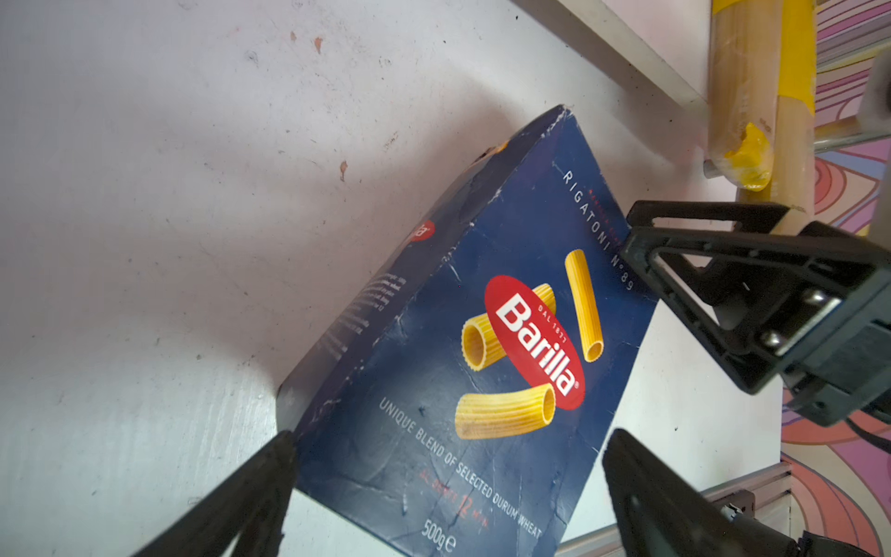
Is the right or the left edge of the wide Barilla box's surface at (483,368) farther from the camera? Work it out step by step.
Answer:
Normal (right, down, forward): x=0.51, y=0.00, z=-0.86
Result: The right edge
